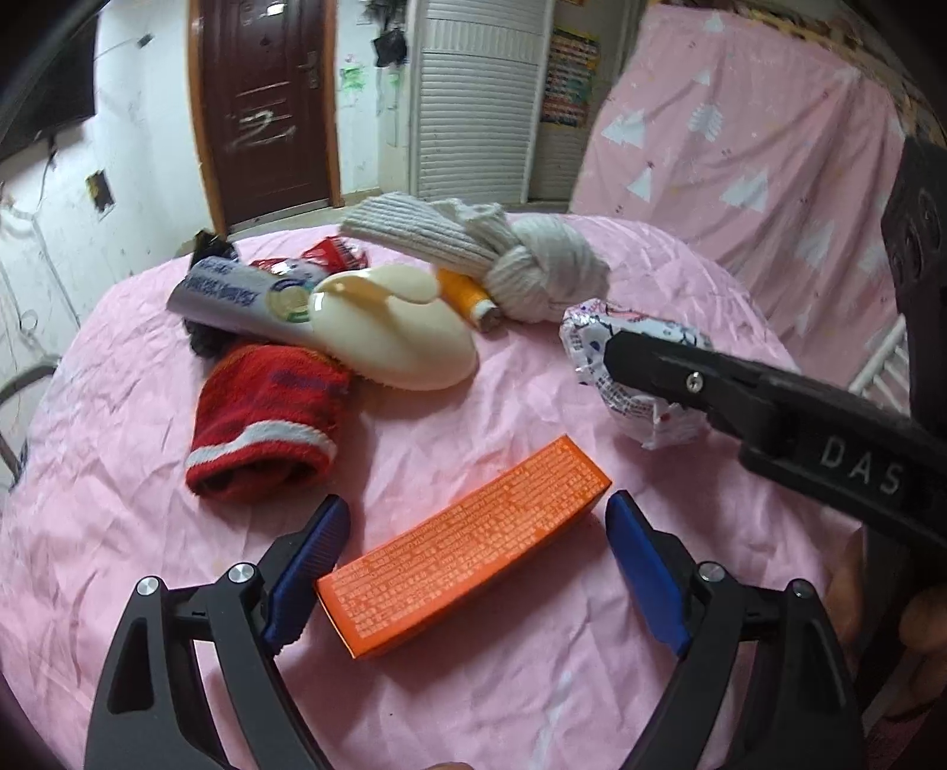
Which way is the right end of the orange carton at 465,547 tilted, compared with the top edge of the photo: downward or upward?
up

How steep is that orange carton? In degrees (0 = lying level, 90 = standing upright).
2 degrees

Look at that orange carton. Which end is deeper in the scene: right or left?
right

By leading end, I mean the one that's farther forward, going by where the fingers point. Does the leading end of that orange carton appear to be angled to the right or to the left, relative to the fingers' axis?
right

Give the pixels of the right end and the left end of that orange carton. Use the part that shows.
588,453 and 334,629

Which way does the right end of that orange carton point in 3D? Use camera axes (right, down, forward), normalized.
x=0.78, y=-0.39, z=0.49

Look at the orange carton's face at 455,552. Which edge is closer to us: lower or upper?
lower

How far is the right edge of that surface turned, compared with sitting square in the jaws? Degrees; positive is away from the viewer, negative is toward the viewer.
4

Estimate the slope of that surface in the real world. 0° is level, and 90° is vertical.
3 degrees

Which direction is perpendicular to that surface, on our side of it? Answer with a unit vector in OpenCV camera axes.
x=0.08, y=-0.71, z=-0.70

